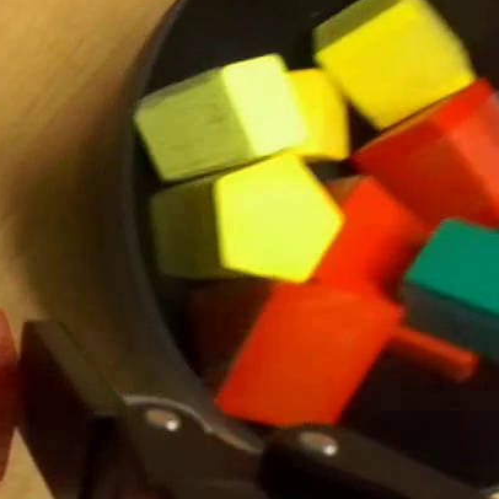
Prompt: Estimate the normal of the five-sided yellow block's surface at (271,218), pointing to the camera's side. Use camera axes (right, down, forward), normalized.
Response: [0.50, -0.02, -0.86]

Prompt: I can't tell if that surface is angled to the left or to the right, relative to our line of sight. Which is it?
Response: Right.

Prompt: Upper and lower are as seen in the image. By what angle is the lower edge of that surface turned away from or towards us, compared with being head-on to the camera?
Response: Towards by 3°.

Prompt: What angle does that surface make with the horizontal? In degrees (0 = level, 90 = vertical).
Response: 4°.

